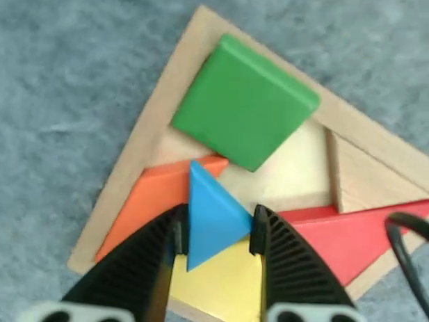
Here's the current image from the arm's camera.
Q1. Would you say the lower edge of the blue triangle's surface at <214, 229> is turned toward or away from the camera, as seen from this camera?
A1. Away

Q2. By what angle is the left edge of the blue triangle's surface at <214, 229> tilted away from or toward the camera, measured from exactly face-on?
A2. Away by 2 deg

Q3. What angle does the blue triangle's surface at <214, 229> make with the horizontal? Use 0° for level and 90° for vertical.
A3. 8 deg

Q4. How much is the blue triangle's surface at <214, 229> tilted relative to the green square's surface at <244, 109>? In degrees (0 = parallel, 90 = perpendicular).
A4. 21 deg

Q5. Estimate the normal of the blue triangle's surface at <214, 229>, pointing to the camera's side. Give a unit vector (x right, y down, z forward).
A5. [-0.03, 0.35, -0.94]

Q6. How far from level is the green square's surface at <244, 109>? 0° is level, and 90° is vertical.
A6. 15 deg

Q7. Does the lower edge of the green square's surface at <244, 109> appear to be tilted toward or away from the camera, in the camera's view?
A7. Away

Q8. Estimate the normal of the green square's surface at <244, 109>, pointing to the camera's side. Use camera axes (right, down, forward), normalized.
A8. [-0.13, 0.65, -0.75]

